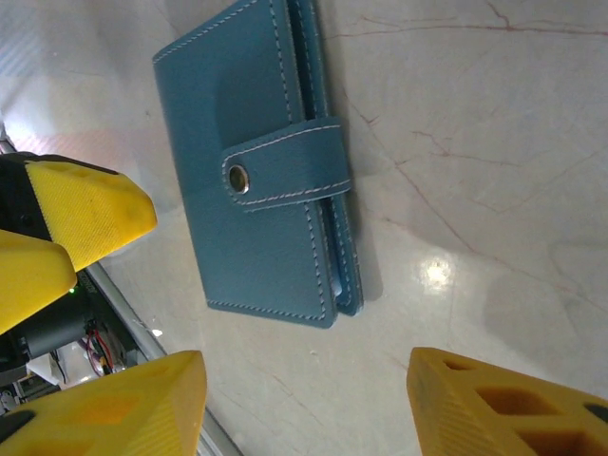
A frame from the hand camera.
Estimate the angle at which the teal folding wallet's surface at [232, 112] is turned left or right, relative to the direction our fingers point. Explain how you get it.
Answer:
Normal (right, down, forward): [-0.62, 0.23, -0.75]
Fingers: [-0.01, -0.44, 0.90]
Result: Left by 39 deg.
